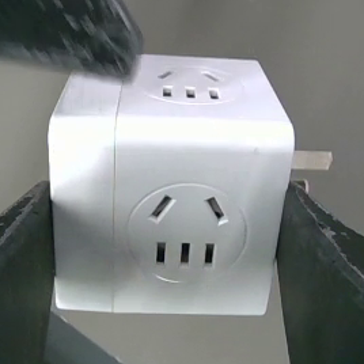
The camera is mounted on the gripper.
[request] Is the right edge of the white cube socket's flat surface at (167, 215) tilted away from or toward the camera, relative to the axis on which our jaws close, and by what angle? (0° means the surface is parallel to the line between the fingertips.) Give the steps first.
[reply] Normal (right, down, forward): [0.02, 0.41, -0.91]
Line between the fingertips: [1.00, 0.01, 0.01]
Result: Away by 1°.
